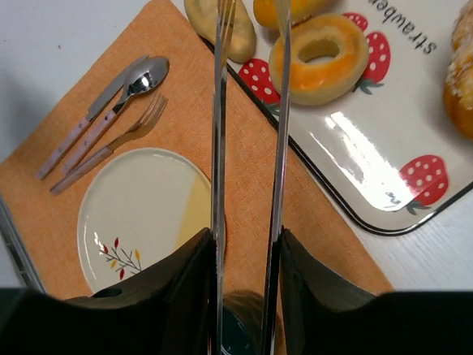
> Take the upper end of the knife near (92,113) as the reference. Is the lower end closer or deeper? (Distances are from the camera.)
deeper
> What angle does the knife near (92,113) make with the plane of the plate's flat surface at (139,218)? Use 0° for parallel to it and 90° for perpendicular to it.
1°
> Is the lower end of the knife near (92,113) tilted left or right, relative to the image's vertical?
left
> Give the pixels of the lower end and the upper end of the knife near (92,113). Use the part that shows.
(39,179) and (143,51)
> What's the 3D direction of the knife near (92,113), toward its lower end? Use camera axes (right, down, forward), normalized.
(-0.68, 0.71, 0.16)
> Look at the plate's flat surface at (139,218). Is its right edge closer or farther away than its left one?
closer
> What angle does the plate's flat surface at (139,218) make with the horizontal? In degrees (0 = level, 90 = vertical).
1°
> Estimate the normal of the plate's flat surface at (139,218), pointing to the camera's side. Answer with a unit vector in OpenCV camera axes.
(-0.37, -0.12, -0.92)
